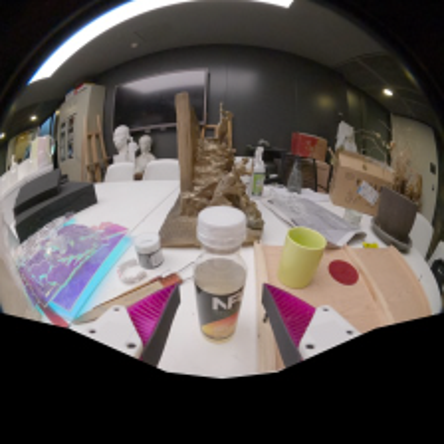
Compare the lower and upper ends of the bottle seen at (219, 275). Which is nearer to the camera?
the upper end

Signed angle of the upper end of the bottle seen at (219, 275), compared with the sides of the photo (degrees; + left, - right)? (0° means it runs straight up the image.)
-3

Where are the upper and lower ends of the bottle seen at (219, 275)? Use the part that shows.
(223, 206) and (216, 341)

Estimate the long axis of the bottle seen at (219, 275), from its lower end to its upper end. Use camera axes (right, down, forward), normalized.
(0.05, -0.93, -0.36)

